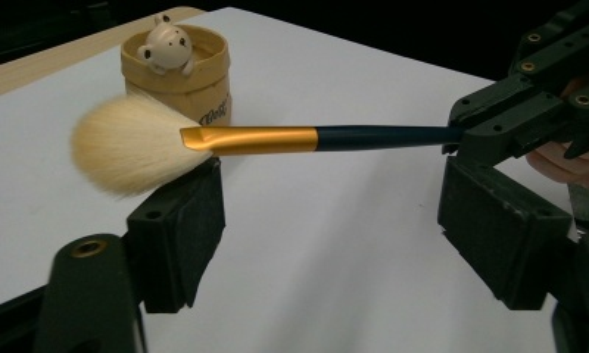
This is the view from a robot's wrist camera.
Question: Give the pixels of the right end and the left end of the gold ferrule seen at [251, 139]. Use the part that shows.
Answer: [317, 139] and [180, 140]

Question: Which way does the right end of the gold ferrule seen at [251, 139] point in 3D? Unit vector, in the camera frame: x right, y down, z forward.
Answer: [0.90, -0.06, 0.43]

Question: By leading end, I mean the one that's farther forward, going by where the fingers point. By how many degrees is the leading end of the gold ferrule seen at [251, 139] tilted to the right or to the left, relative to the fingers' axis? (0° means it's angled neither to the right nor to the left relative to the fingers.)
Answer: 62° right

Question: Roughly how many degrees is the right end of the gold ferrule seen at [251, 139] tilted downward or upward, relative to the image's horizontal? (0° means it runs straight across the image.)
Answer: 1° up

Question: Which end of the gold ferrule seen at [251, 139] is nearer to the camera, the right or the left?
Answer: Left

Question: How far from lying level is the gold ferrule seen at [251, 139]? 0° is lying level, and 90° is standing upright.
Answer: 10°

